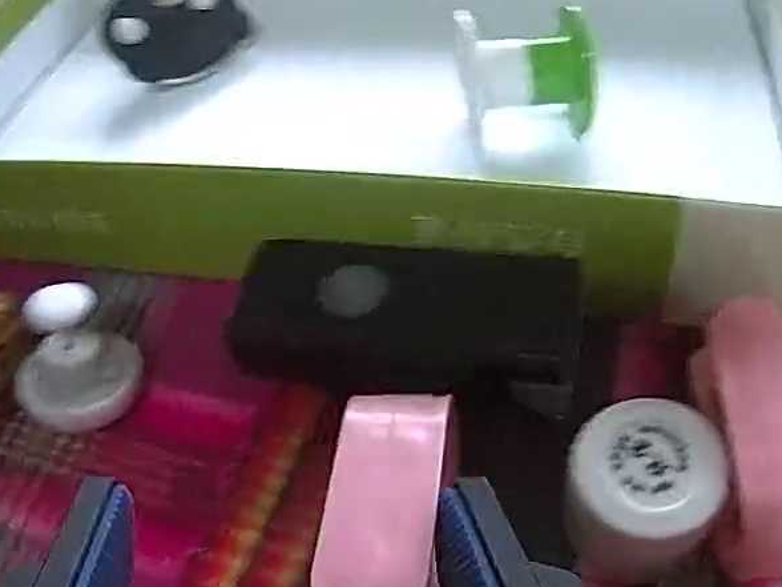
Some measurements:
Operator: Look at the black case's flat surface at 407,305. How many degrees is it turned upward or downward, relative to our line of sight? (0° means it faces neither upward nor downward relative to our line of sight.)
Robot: 38° up
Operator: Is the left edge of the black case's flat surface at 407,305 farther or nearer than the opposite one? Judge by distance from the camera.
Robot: Farther
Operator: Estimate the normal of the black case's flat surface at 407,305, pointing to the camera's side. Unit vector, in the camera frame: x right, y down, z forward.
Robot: [-0.13, -0.62, -0.77]
